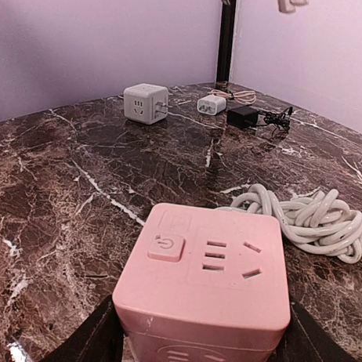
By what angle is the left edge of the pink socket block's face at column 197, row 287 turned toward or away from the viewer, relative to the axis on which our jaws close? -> toward by 4°
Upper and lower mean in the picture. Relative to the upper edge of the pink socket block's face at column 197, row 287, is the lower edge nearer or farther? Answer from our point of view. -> nearer
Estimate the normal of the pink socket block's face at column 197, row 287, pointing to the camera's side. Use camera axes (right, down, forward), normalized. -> (0.02, -0.85, -0.53)
